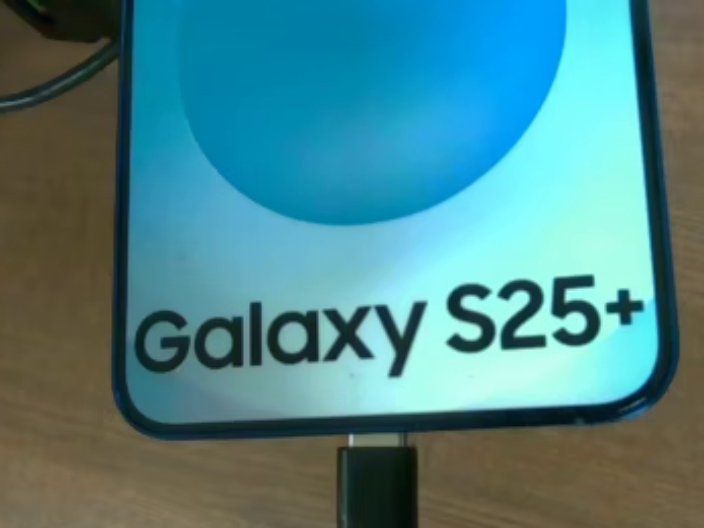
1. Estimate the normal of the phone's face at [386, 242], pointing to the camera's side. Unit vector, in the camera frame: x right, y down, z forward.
x=-0.27, y=-0.28, z=-0.92
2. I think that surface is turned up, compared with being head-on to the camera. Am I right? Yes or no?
Yes
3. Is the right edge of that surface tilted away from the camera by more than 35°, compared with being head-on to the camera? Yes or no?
No
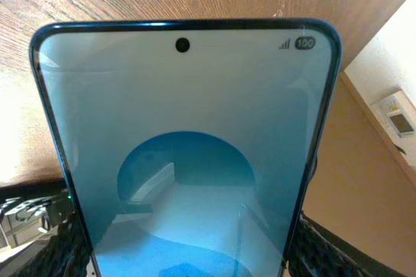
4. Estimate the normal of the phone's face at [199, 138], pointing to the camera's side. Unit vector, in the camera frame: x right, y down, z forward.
x=0.03, y=0.45, z=-0.89
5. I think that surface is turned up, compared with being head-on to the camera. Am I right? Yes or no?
No
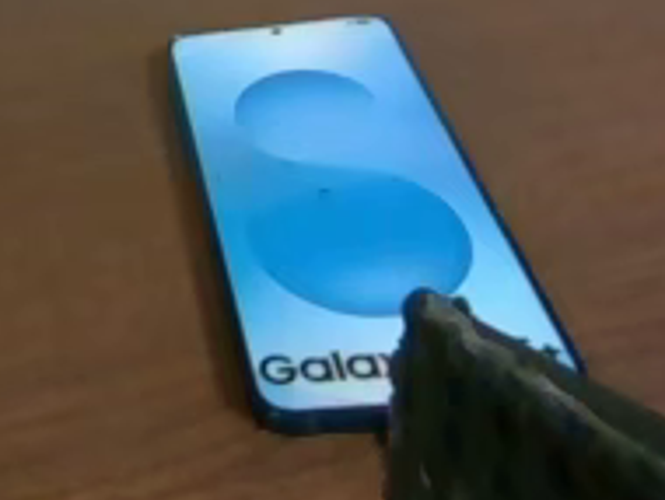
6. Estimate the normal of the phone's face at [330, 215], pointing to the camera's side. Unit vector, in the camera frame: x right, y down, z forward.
x=0.06, y=-0.70, z=-0.71
